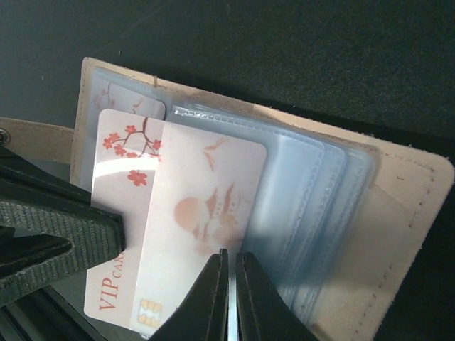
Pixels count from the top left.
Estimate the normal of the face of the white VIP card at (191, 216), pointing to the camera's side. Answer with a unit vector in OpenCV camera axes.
(-0.20, 0.14, -0.97)
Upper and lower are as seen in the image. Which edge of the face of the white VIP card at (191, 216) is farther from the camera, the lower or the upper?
lower
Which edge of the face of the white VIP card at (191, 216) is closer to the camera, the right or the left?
right
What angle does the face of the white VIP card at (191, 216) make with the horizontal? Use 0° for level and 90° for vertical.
22°
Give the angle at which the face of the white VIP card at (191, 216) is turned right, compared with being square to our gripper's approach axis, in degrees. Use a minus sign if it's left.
-11
